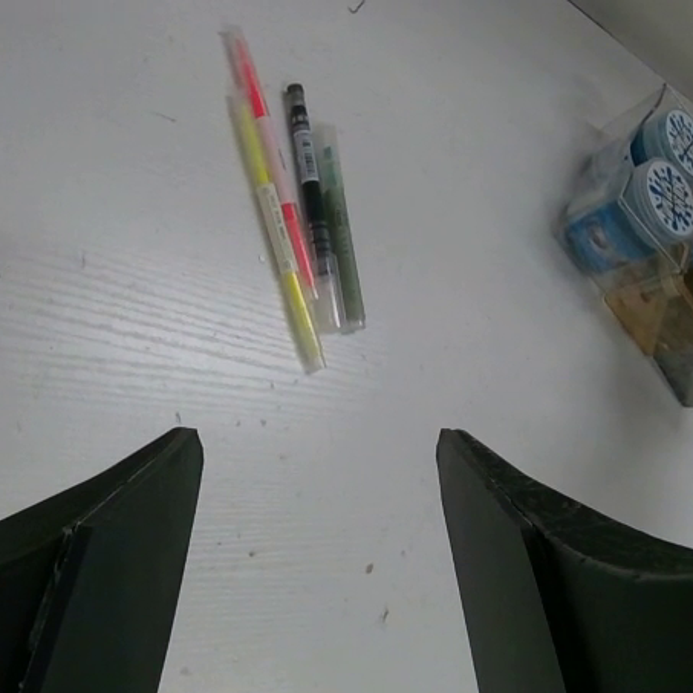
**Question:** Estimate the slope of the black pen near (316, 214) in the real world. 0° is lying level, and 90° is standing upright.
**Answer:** 3°

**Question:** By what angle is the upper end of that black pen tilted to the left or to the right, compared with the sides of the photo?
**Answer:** To the left by 10°

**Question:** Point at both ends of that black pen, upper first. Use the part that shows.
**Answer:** (293, 84) and (337, 332)

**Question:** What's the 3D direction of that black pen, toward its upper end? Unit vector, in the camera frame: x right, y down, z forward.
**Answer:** x=-0.18, y=-0.98, z=0.05

